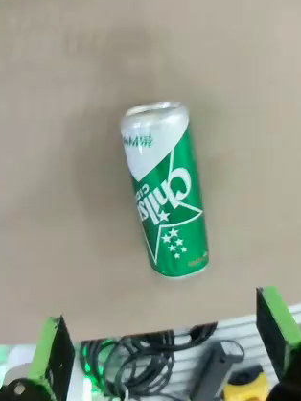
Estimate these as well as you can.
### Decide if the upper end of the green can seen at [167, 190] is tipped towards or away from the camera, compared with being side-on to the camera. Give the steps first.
Ends: upper [150, 103]; lower [184, 277]
Axis, lower to upper (right, down, forward): x=-0.20, y=-0.91, z=-0.36
Result: towards the camera

